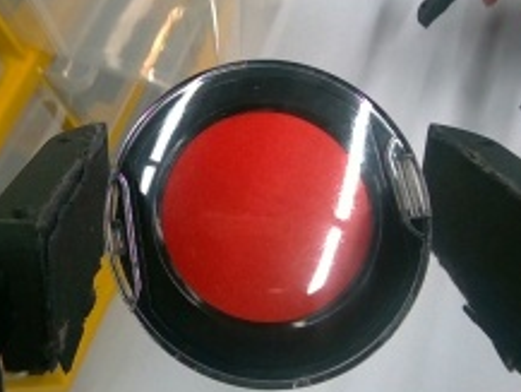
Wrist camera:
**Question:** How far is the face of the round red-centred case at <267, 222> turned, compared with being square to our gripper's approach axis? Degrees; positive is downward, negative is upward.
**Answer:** -34

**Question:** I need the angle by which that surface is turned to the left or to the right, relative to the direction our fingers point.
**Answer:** 0°

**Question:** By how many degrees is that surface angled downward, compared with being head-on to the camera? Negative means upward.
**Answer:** -7

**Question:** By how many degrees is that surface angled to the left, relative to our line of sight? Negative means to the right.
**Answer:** -5

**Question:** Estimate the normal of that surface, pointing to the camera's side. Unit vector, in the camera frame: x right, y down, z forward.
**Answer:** (0.08, -0.16, -0.98)

